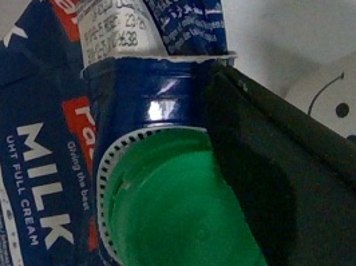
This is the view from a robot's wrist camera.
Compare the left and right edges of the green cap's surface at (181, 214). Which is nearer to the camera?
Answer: Left.
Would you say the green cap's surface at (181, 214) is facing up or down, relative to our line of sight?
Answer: Down.
